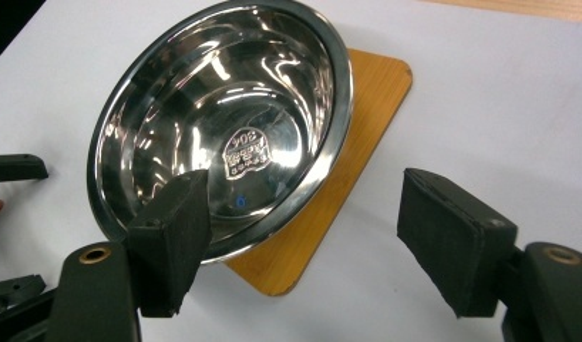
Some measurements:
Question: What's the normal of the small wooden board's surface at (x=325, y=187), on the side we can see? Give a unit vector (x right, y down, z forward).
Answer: (-0.34, -0.36, -0.87)

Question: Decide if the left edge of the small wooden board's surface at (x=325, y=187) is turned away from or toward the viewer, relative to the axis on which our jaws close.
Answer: Away from the viewer.

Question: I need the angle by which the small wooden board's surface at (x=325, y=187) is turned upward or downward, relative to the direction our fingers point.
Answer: 41 deg upward.

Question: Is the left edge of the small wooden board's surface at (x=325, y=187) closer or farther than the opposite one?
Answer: Farther.

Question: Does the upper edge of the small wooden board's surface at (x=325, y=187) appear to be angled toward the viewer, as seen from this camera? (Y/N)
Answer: N

